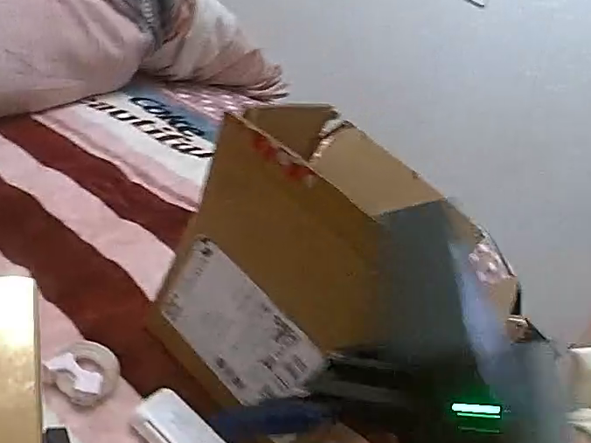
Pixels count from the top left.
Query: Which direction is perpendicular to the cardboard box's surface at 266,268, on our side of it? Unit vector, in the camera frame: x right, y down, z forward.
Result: [-0.50, 0.27, -0.82]
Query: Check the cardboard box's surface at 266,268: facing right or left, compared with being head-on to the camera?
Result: Left.
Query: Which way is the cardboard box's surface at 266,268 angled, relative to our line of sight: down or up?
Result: Down.
